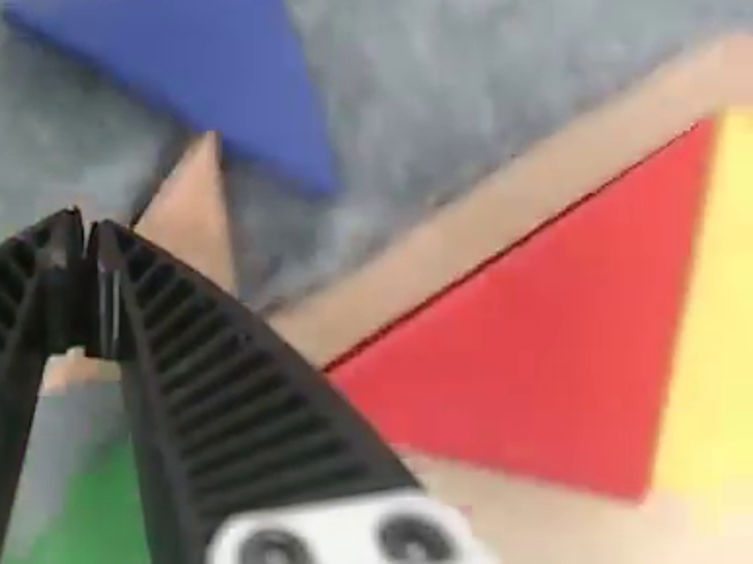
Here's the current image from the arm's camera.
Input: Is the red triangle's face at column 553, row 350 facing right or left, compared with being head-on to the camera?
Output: Right
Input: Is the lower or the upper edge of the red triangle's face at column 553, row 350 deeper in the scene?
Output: The lower edge
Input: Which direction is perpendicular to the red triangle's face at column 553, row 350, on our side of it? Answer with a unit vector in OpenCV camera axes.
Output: x=0.37, y=0.09, z=-0.92
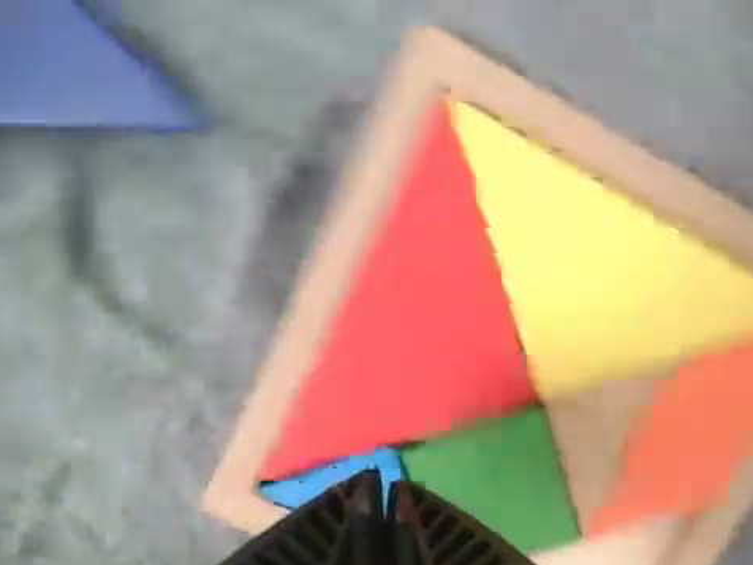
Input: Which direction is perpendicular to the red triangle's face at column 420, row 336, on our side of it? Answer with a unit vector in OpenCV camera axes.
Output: x=-0.05, y=0.04, z=-1.00
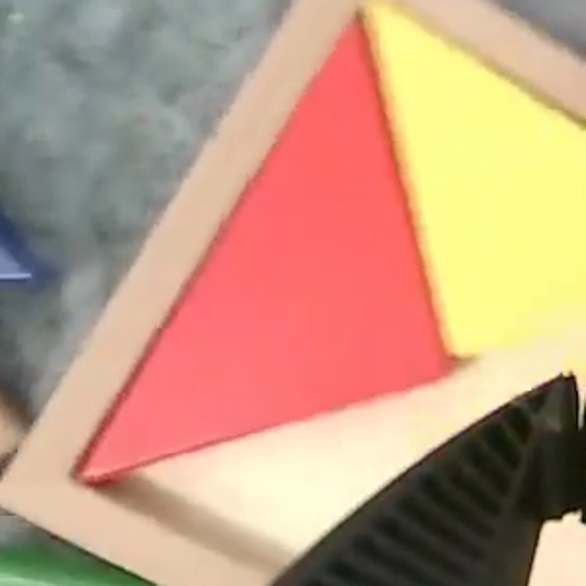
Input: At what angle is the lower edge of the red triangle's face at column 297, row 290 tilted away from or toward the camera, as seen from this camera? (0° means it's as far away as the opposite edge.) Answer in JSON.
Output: {"direction": "away", "degrees": 2}
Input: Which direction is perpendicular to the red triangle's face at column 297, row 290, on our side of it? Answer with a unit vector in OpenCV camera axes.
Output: x=-0.26, y=0.04, z=-0.96
